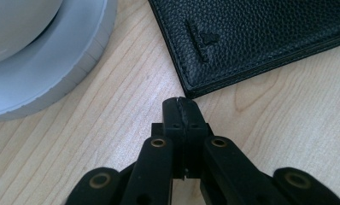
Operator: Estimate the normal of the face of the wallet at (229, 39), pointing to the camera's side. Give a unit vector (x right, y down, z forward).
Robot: x=-0.06, y=-0.19, z=-0.98
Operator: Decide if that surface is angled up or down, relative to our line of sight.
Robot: up
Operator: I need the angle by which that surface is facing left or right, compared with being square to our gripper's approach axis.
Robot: left by 8°
